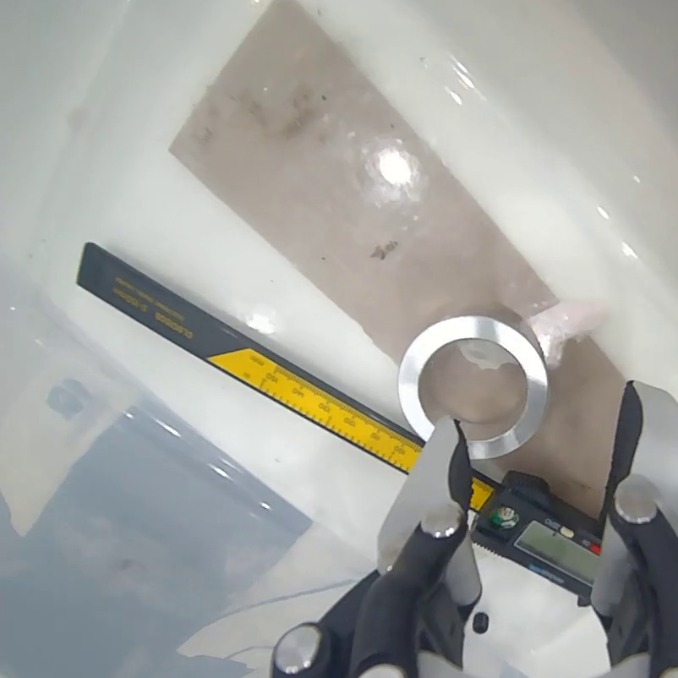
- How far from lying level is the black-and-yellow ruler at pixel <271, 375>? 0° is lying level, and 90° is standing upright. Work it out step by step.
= Ends: right <417, 460>; left <77, 255>
Axis, left to right (right, down, forward): (0.82, 0.53, -0.24)
Up: (-0.40, 0.23, -0.89)
Result: 0°.
